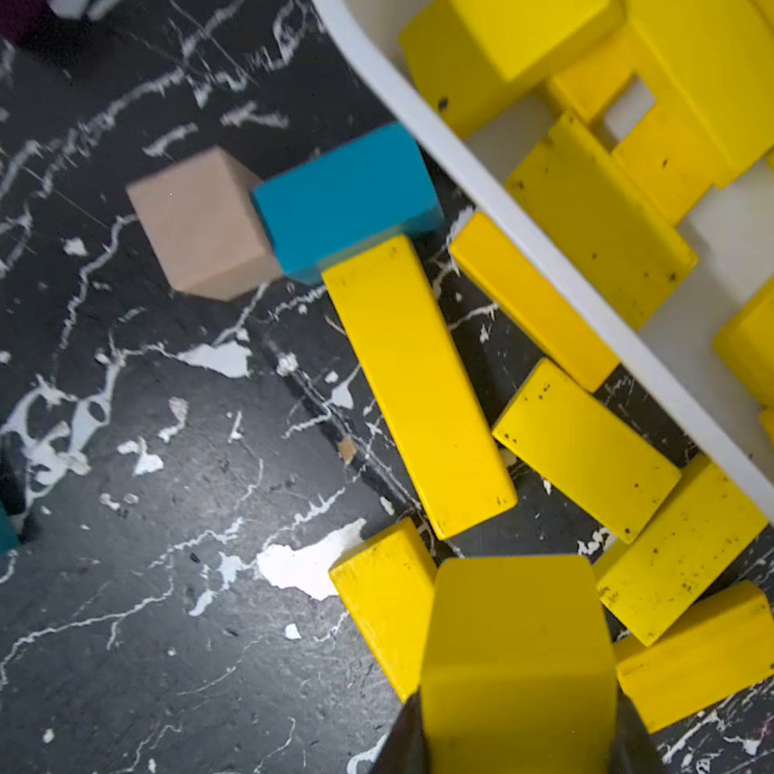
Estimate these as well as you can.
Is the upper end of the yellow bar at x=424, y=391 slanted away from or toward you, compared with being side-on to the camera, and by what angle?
toward by 1°
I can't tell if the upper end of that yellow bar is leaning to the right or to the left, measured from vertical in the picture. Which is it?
left
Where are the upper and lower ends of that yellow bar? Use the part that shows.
x=368, y=249 and x=477, y=525
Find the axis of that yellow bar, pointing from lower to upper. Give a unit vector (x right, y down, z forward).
[-0.38, -0.92, 0.01]
